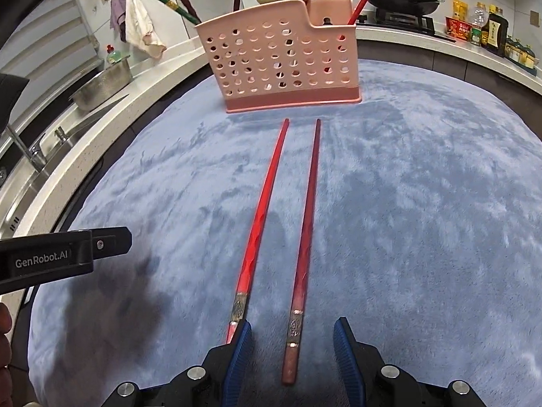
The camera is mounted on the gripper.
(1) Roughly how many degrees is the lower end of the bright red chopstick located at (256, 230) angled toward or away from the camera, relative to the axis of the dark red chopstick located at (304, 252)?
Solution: 1 degree toward.
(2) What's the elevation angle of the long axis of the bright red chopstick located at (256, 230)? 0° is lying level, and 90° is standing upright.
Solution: 1 degree.
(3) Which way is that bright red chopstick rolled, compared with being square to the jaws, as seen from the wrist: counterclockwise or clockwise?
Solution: Clockwise.
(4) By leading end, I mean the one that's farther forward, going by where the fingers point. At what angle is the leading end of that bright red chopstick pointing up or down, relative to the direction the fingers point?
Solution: 47 degrees up.
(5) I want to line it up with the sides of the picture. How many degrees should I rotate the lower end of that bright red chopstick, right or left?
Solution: Turn it 13 degrees right.
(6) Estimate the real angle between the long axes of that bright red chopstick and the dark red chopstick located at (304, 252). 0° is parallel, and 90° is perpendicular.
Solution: 1 degree.
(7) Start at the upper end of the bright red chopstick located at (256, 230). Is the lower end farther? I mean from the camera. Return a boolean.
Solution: False
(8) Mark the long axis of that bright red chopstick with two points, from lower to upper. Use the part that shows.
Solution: (233, 344) and (287, 118)
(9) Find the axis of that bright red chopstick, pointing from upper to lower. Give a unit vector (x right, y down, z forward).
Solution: [-0.16, 0.73, -0.67]
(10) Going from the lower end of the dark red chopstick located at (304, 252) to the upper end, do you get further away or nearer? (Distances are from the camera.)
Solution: Further away.
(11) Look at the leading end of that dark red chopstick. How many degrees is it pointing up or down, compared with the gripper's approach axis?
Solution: 48 degrees up.
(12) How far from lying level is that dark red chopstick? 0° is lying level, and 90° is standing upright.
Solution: 0 degrees.
